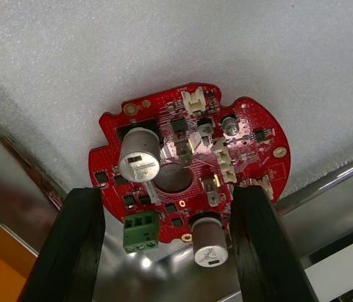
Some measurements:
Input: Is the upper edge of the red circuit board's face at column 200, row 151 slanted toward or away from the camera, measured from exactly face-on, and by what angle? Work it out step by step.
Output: Normal (right, down, forward): [0.04, 0.65, -0.75]
Result: Toward the camera by 41°.
